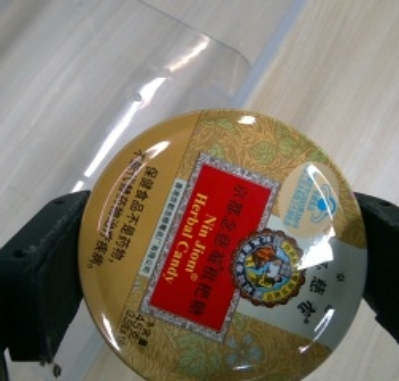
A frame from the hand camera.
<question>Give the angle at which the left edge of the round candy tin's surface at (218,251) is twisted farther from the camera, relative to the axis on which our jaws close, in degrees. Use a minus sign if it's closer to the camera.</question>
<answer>0</answer>
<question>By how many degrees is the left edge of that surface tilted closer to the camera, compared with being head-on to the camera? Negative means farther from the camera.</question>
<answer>5</answer>
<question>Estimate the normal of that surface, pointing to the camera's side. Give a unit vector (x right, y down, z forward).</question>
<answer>[0.04, -0.08, -1.00]</answer>
